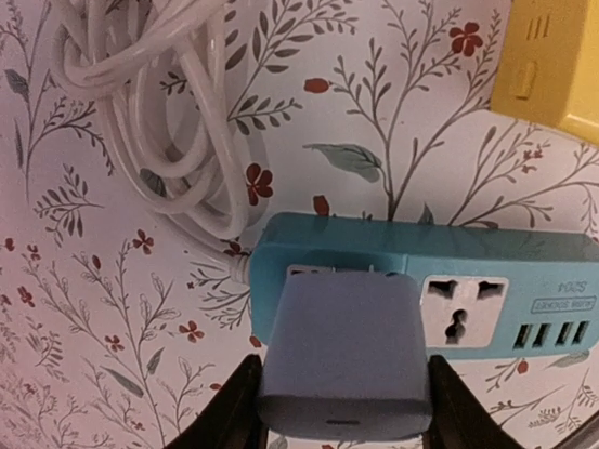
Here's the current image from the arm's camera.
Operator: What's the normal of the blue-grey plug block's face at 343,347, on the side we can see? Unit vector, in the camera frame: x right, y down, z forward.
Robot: (-0.05, -0.84, -0.54)
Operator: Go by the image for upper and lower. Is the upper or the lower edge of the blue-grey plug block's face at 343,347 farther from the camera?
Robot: Upper
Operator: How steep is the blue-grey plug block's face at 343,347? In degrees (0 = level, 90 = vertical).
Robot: 79°
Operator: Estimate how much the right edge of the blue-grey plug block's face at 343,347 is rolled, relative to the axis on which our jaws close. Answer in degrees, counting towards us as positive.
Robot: -1
